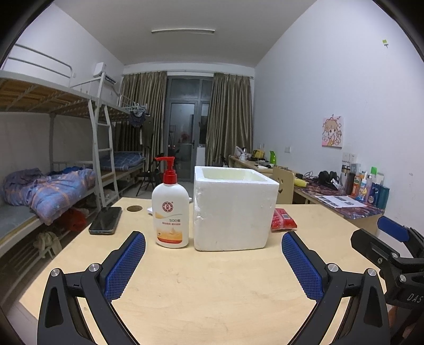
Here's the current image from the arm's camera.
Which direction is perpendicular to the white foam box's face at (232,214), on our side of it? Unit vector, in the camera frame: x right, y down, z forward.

x=0.11, y=0.19, z=-0.98

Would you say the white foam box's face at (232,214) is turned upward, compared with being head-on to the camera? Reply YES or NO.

NO

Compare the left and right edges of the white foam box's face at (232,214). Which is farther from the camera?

the right edge

